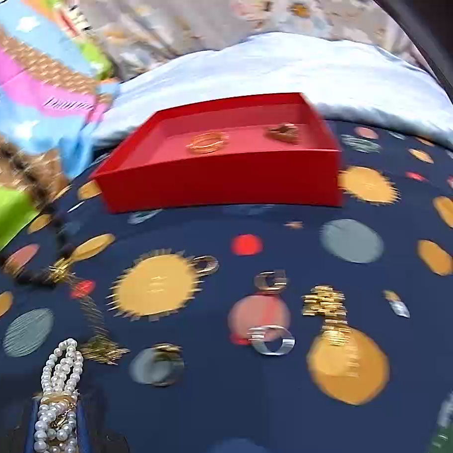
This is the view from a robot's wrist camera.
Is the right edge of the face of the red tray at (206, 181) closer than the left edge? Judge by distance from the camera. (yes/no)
yes
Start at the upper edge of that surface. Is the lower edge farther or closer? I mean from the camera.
farther
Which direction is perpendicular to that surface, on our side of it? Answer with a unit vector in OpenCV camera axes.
[-0.17, 0.61, -0.78]
